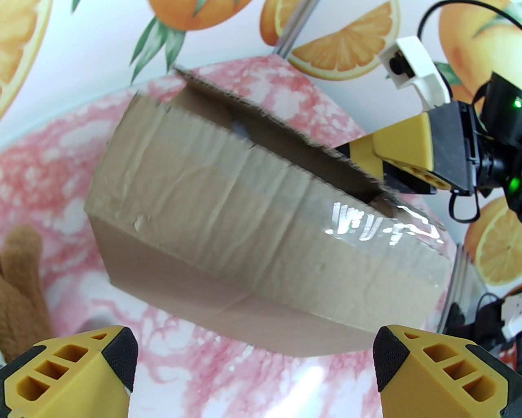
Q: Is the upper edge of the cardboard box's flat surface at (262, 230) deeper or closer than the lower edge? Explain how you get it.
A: Normal (right, down, forward): [0.12, 0.16, -0.98]
Result: closer
